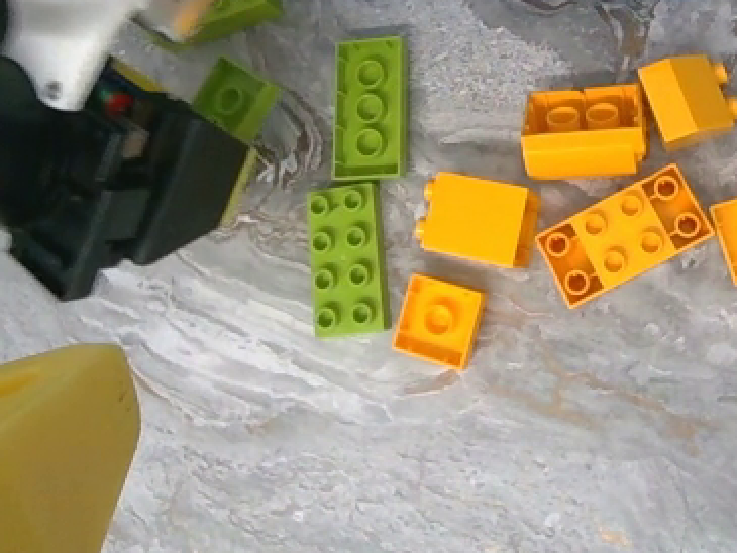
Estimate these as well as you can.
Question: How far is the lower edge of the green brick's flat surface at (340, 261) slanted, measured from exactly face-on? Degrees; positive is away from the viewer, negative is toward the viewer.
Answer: -2

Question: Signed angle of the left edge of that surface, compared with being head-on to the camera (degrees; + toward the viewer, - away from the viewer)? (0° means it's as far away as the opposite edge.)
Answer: -23

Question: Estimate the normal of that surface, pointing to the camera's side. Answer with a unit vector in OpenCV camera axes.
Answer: (-0.36, -0.01, -0.93)

